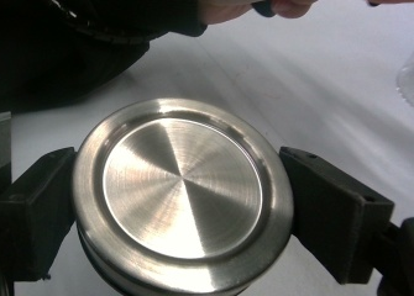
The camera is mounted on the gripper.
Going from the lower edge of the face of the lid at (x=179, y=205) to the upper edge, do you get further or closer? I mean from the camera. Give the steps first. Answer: Normal (right, down, forward): [0.19, -0.54, -0.82]
Result: Further.
